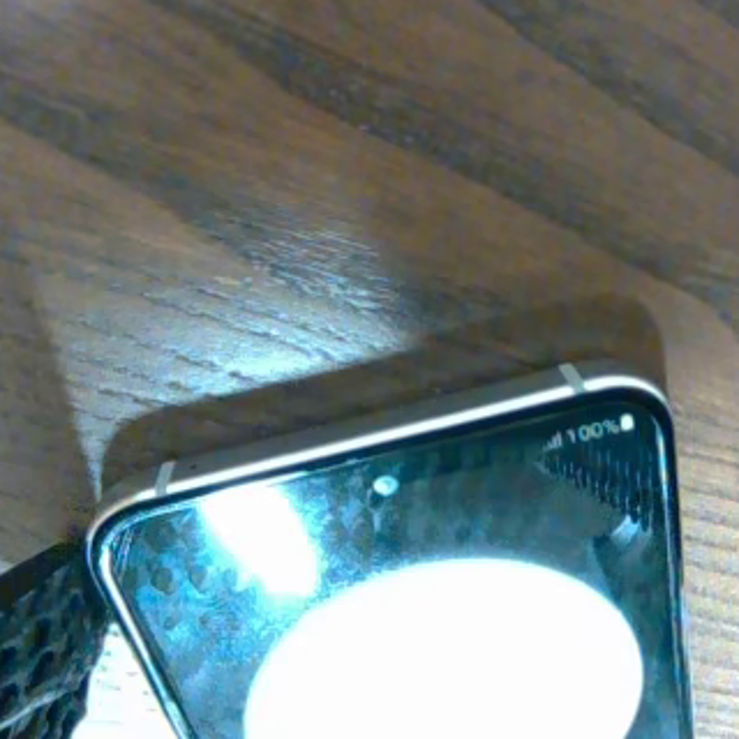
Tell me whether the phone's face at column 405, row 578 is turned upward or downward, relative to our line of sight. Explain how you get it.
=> Normal (right, down, forward): x=0.06, y=0.42, z=-0.90
Result: downward
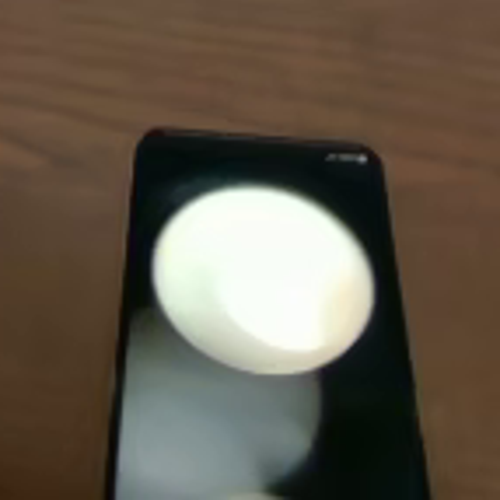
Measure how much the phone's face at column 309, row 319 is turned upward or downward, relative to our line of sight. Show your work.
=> Normal (right, down, forward): x=0.13, y=-0.62, z=-0.78
Result: 36° upward
